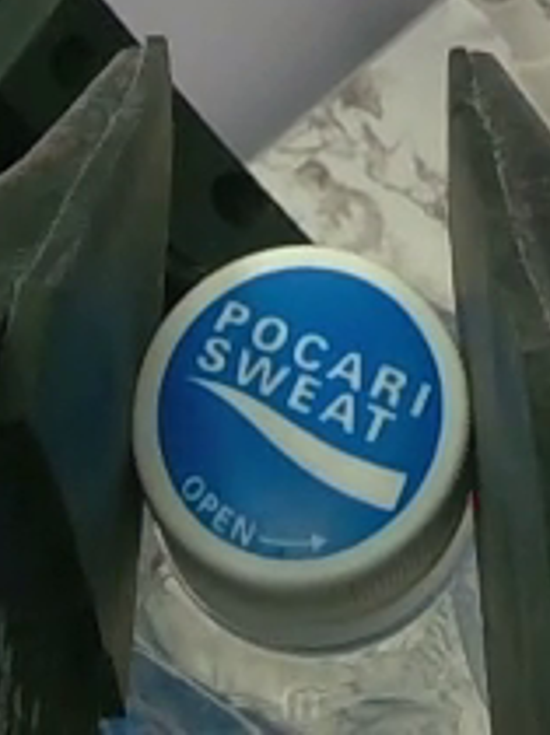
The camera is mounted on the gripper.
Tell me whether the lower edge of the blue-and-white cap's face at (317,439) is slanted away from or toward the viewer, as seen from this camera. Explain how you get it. Normal (right, down, forward): (-0.11, -0.29, -0.95)
Result: toward the viewer
